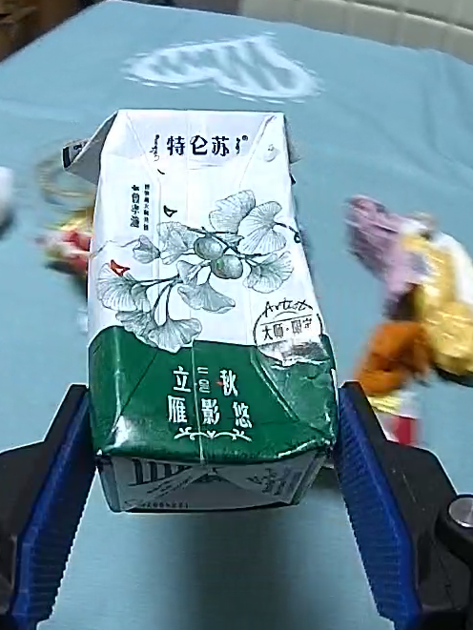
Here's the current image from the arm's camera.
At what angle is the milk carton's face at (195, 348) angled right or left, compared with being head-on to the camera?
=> Right by 5 degrees.
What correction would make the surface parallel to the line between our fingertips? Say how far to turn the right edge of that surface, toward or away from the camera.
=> Turn it toward the camera by 5 degrees.
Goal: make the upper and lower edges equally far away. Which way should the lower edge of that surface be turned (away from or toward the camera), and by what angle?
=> Turn it away from the camera by 35 degrees.
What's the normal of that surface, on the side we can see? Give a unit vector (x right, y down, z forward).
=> x=0.12, y=-0.62, z=-0.77
